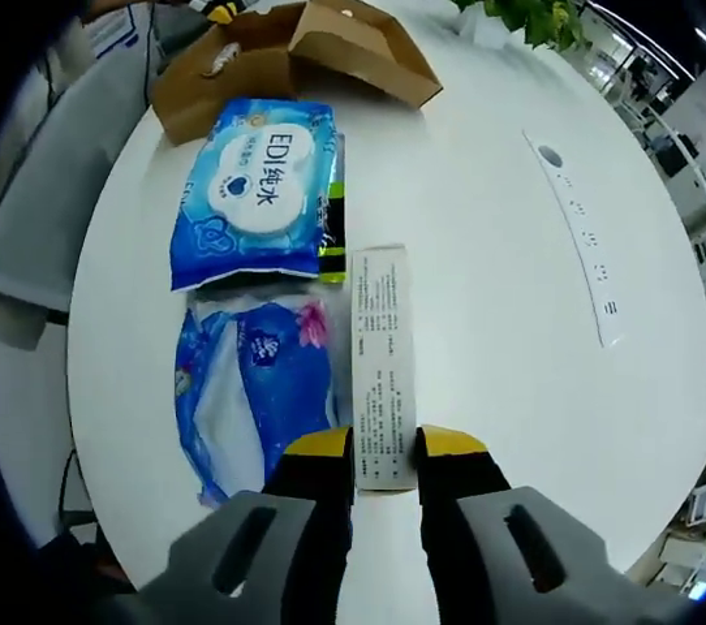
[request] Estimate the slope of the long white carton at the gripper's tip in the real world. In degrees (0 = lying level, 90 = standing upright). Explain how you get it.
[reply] Ends: lower [384, 491]; upper [384, 245]
Axis, upper to lower (right, down, forward): (-0.04, 0.95, -0.31)
Up: (0.02, -0.23, -0.97)
Result: 5°
